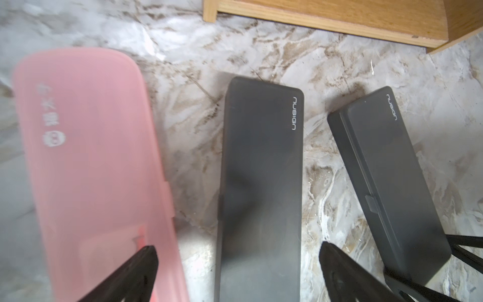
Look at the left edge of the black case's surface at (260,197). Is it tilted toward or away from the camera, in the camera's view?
toward the camera
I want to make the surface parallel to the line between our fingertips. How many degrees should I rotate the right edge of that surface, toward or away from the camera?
turn it toward the camera by 15°
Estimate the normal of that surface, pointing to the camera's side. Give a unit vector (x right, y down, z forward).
x=0.27, y=-0.08, z=-0.96
